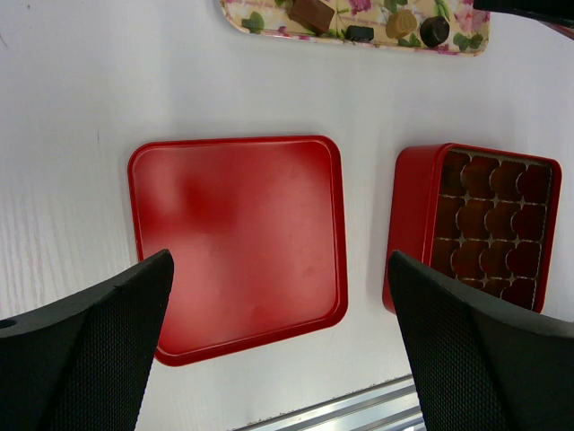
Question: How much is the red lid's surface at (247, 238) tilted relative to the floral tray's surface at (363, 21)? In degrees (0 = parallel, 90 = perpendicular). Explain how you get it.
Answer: Normal (right, down, forward): x=0.38, y=0.11, z=-0.92
Other normal: x=0.38, y=0.12, z=-0.92
Result: 1 deg.

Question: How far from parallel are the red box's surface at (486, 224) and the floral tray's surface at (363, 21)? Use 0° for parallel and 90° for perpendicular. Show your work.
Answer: Normal (right, down, forward): x=0.34, y=0.12, z=-0.93
Other normal: x=0.38, y=0.12, z=-0.92
Result: 2 deg.

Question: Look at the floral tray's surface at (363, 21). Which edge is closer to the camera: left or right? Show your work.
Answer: Normal (right, down, forward): x=0.38, y=0.12, z=-0.92
Result: The left edge.

